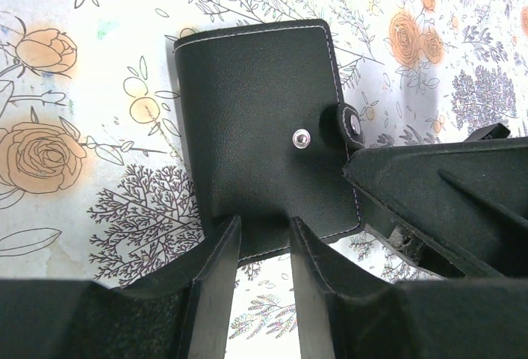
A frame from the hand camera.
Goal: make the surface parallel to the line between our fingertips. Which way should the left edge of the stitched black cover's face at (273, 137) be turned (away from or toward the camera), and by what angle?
Turn it 15 degrees away from the camera.
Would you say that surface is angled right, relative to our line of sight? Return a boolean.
True
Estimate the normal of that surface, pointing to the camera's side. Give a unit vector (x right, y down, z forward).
[0.25, 0.03, -0.97]
